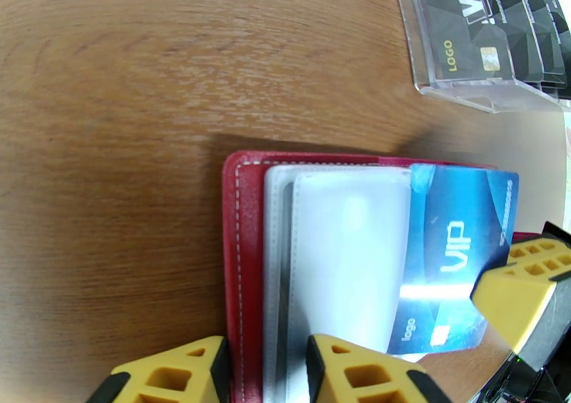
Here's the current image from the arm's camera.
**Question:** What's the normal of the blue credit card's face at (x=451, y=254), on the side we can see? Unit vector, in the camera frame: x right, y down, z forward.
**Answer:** (-0.01, 0.17, -0.99)

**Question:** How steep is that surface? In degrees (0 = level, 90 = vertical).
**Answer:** 26°.

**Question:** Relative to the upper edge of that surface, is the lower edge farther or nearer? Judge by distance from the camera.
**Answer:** Farther.

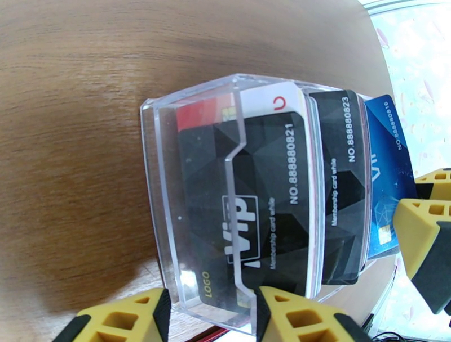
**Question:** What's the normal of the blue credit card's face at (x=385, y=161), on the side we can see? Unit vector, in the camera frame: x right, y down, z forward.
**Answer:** (-0.26, 0.08, -0.96)

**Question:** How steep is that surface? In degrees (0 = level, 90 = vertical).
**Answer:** 51°.

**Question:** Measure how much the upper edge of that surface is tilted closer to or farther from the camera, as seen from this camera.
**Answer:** 3° closer to the camera.

